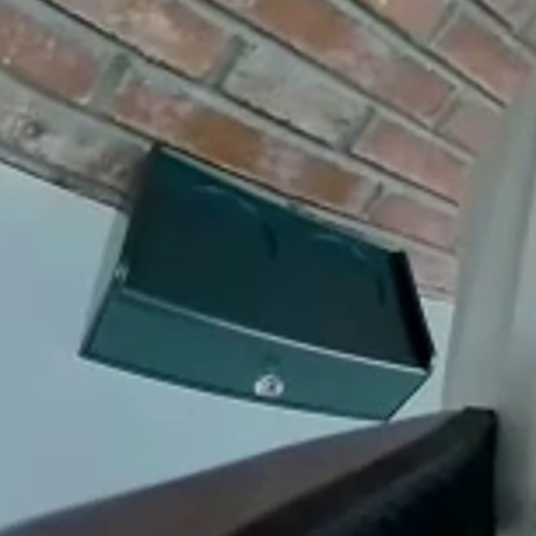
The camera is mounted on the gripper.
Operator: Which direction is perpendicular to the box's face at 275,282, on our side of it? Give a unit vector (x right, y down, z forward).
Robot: x=0.45, y=-0.63, z=-0.63
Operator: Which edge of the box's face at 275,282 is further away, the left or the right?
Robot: the right edge
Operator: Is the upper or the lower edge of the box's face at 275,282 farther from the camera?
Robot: the upper edge
